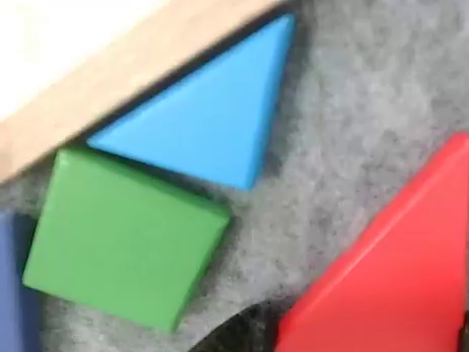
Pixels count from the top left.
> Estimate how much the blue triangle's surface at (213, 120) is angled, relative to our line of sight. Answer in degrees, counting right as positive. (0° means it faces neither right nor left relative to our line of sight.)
-16
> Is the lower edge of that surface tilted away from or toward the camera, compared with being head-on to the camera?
Away
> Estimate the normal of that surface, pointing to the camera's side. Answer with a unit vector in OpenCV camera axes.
(-0.23, 0.30, -0.93)
